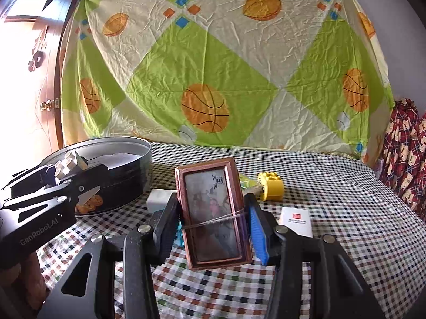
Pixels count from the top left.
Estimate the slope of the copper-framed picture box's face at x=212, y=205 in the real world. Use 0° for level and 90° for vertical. 52°
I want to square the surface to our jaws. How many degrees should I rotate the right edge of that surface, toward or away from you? Turn it away from me by 7°
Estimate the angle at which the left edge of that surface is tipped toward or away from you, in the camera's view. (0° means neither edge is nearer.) Away by 7°
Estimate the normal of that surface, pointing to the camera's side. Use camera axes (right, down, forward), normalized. x=-0.12, y=-0.32, z=-0.94
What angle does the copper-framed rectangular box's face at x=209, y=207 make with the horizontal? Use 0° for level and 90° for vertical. 52°
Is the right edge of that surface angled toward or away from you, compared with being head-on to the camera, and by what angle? Toward by 8°
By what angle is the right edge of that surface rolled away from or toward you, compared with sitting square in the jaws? Toward by 7°
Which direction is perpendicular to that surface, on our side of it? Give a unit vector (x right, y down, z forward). x=-0.11, y=-0.31, z=-0.94
